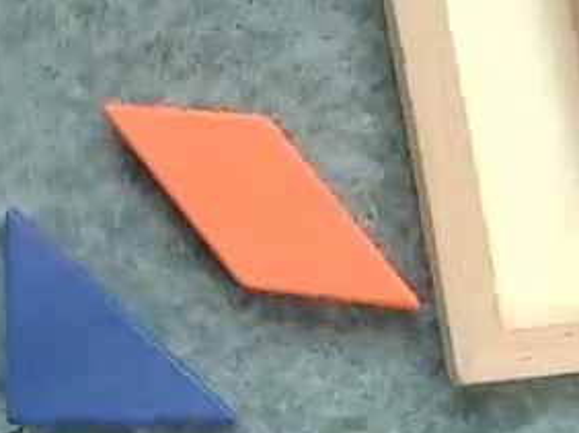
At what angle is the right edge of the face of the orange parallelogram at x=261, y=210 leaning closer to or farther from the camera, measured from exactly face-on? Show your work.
Normal (right, down, forward): [0.08, -0.18, -0.98]
Result: 3° farther from the camera.
